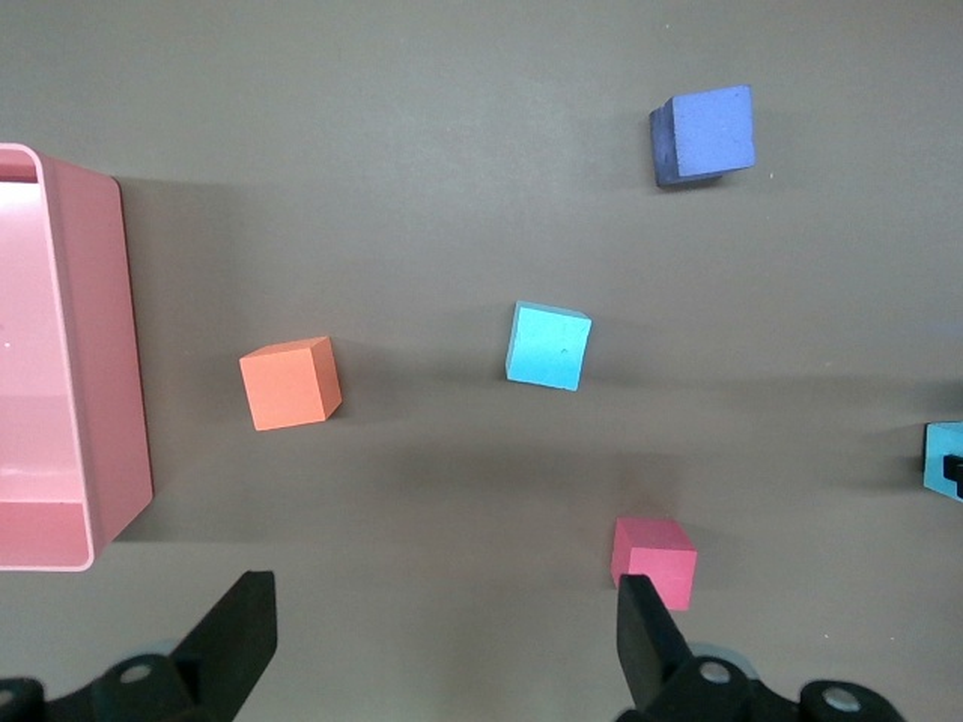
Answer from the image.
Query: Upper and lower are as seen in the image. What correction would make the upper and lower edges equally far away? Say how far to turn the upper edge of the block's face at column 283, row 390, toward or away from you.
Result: Turn it 15 deg away from me.
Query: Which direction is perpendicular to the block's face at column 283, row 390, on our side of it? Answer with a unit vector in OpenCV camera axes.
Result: x=0.06, y=0.20, z=-0.98
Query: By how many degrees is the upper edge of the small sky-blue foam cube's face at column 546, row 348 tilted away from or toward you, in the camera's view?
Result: 12 deg toward.
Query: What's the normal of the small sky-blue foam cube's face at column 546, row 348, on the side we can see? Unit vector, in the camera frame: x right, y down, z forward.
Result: x=0.02, y=0.22, z=-0.97
